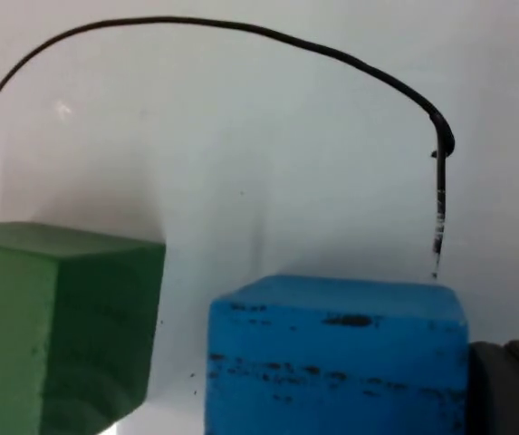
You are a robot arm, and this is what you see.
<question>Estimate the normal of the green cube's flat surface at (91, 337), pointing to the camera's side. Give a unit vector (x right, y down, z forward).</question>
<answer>x=0.94, y=0.13, z=-0.32</answer>
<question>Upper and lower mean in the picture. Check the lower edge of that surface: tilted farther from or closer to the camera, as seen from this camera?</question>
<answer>farther</answer>
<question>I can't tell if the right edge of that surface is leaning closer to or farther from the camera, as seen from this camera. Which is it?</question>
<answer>farther</answer>
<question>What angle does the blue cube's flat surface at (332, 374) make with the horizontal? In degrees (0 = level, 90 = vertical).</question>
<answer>2 degrees</answer>
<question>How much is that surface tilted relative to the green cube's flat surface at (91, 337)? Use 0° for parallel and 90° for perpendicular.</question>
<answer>90 degrees</answer>
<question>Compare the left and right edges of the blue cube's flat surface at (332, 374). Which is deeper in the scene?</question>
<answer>left</answer>
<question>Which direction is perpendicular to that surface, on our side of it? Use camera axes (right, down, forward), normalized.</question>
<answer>x=-0.31, y=-0.06, z=-0.95</answer>
